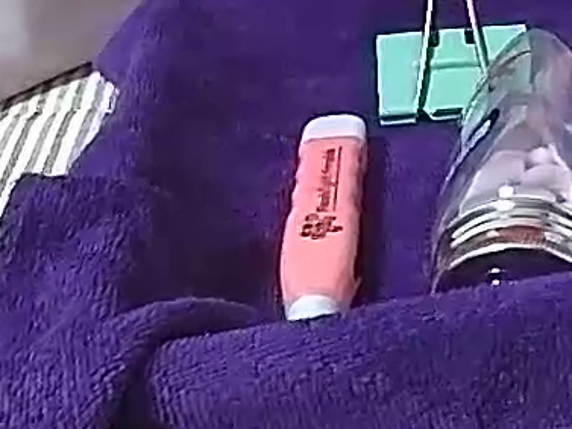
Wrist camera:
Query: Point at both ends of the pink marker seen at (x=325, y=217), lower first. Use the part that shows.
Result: (x=314, y=320) and (x=338, y=114)
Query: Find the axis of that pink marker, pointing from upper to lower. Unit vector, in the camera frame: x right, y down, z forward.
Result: x=-0.08, y=0.57, z=-0.82
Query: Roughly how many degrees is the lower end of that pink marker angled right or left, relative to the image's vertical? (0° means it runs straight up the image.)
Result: left by 7 degrees
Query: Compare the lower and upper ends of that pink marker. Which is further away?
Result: upper
